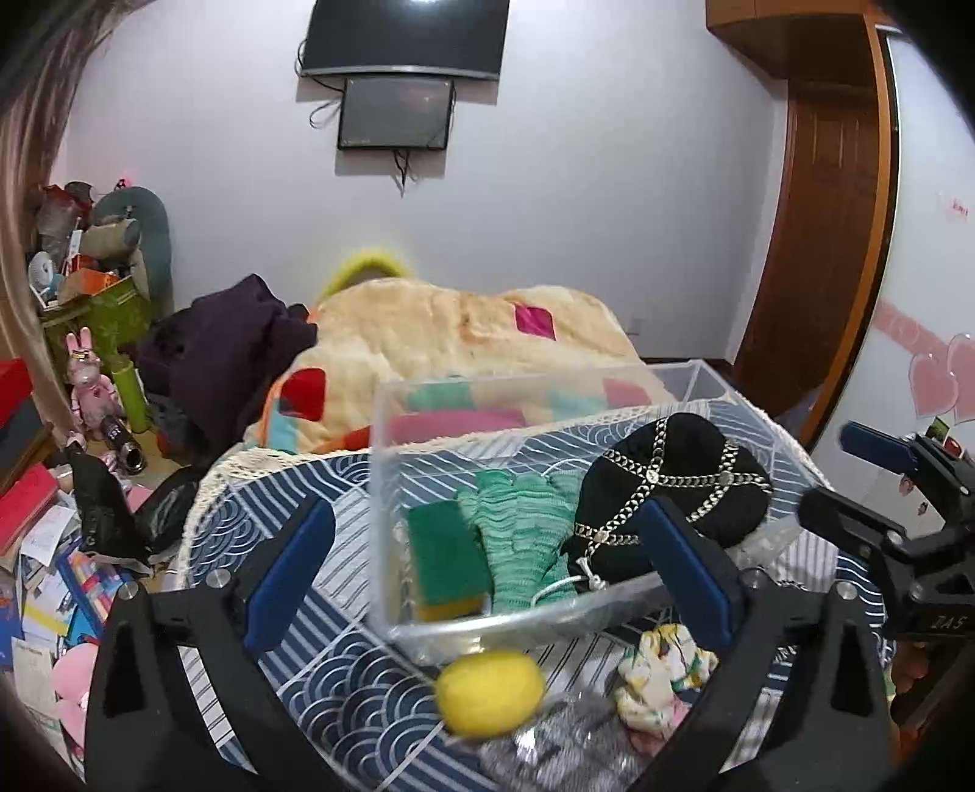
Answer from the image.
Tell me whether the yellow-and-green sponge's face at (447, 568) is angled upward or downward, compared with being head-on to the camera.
Upward.

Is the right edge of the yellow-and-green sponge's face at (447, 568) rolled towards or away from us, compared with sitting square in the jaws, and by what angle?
Towards us by 2 degrees.

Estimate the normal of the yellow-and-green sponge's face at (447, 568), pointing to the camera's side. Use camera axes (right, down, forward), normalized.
x=-0.03, y=-0.83, z=-0.55

